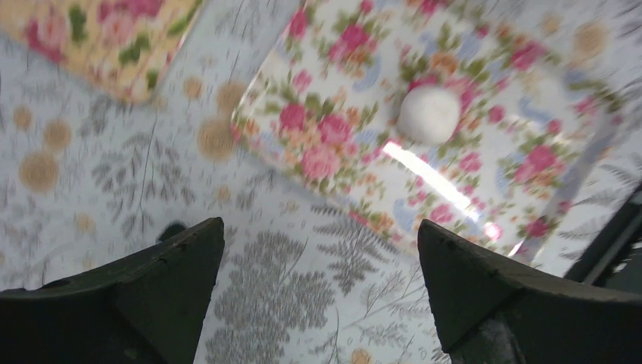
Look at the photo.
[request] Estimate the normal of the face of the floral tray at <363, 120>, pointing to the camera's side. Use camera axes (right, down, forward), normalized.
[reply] x=-0.05, y=0.02, z=-1.00
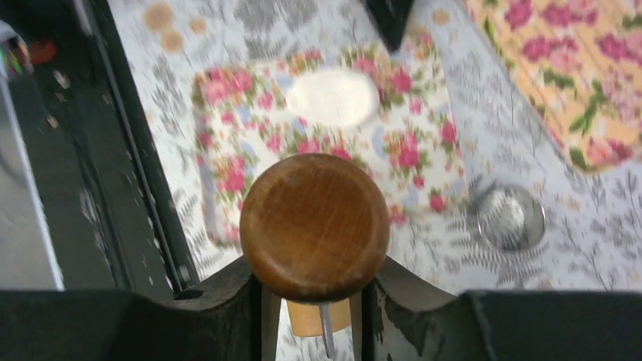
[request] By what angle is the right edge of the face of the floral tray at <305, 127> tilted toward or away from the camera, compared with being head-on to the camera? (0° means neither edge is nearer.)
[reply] toward by 6 degrees
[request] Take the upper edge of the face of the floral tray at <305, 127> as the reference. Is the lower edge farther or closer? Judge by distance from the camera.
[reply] closer
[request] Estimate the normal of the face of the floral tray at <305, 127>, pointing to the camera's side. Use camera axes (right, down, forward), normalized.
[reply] x=-0.05, y=-0.15, z=-0.99
